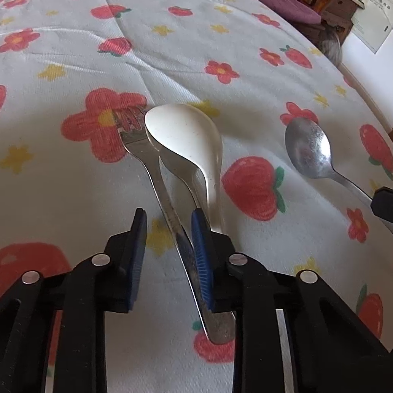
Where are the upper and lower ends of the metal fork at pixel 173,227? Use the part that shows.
128,106 and 222,344
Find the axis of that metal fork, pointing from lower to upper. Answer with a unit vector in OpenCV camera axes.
(-0.39, -0.88, 0.26)
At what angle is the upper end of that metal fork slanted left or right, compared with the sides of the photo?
left by 22 deg
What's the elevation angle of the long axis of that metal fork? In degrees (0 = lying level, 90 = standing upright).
0 deg
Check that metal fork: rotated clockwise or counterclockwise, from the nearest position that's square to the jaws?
counterclockwise
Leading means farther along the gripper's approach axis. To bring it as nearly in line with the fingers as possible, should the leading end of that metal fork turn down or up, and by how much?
turn it down by 46 deg
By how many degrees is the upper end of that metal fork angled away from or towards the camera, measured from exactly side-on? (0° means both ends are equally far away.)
away from the camera by 14 deg
